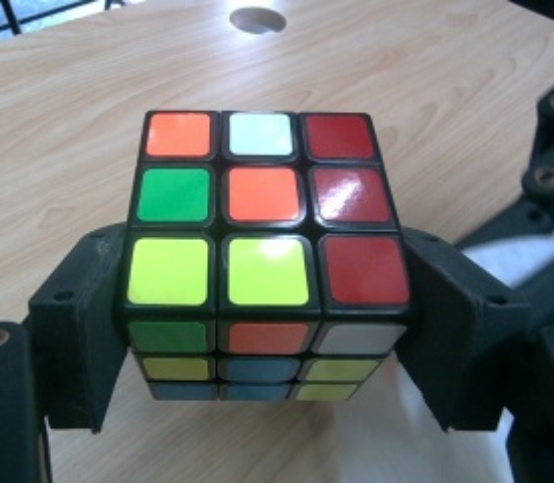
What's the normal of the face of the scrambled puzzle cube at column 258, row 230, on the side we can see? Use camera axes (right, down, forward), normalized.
[0.13, -0.55, -0.82]
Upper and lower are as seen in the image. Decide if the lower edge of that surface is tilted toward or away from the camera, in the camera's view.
Toward.
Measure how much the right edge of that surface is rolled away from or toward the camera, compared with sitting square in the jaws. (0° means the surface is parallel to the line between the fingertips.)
Away by 1°.
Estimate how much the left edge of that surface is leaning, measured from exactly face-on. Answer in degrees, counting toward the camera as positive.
6
